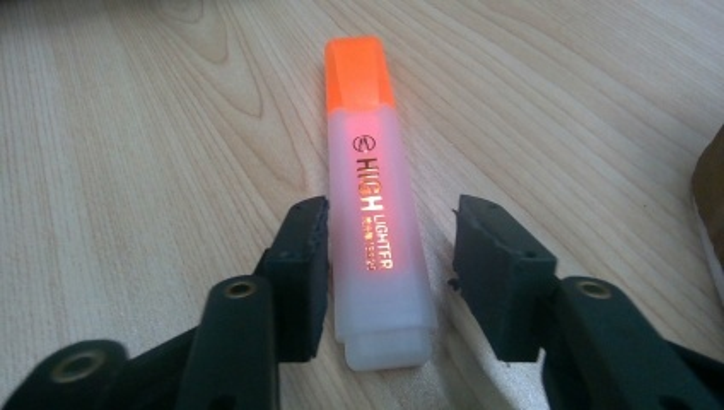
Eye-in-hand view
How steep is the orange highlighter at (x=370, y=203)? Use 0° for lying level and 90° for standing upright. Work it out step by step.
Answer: Ends: upper (x=349, y=38); lower (x=392, y=367)
Axis, lower to upper (right, down, forward): [-0.10, -0.86, 0.51]
Up: [-0.04, -0.52, -0.85]
Result: 1°
